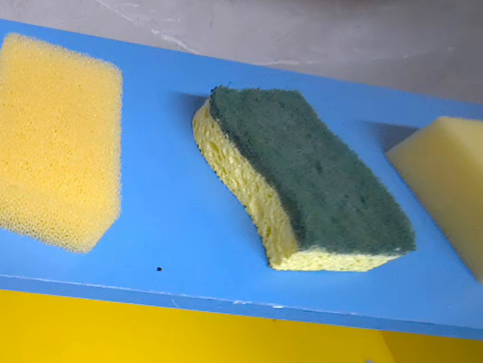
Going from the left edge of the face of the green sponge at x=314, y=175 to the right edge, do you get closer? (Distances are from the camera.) no
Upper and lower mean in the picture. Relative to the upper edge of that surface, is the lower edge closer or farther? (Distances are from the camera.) closer
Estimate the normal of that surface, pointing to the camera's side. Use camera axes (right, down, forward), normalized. x=0.60, y=-0.61, z=-0.51
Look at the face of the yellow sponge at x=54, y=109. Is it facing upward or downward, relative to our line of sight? upward
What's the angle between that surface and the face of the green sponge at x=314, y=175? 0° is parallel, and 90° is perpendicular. 1 degree
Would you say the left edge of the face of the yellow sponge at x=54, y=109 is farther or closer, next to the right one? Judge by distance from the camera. closer
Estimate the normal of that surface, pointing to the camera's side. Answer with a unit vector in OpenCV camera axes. x=0.60, y=-0.62, z=-0.51
